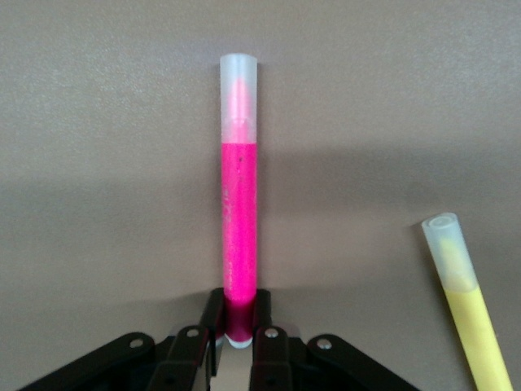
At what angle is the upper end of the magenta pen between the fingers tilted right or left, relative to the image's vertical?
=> Left by 1 deg
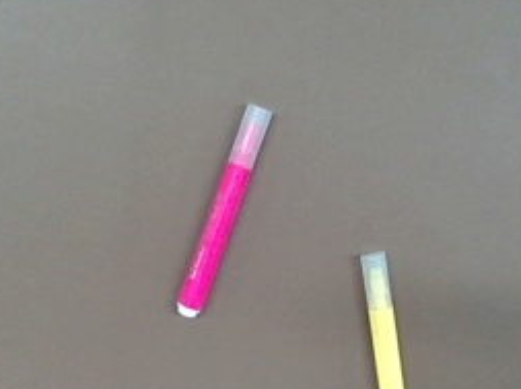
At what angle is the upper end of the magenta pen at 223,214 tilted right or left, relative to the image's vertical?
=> Right by 19 deg
